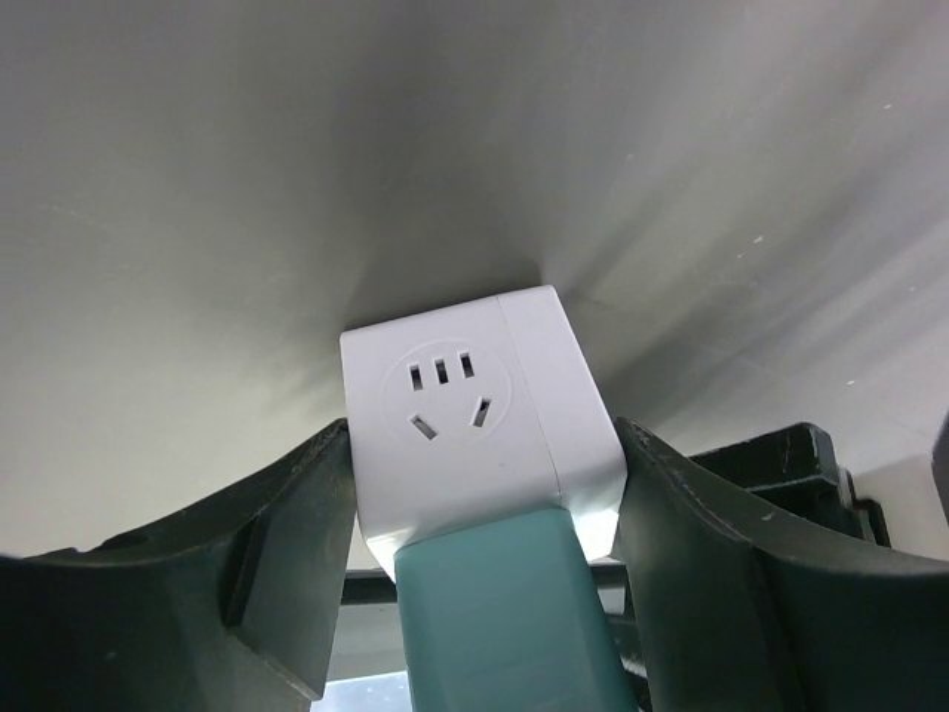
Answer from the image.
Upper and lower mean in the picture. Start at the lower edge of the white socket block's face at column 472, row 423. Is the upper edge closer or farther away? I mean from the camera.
Farther away
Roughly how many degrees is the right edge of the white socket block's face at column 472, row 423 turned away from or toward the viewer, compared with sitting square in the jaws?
3 degrees toward the viewer
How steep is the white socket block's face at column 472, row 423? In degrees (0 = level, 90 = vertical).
88 degrees
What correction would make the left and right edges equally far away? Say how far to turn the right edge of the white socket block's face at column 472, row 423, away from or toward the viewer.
Turn it 6 degrees away from the viewer
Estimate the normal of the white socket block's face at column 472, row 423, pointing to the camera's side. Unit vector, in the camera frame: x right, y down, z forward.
[-0.08, -0.59, -0.81]
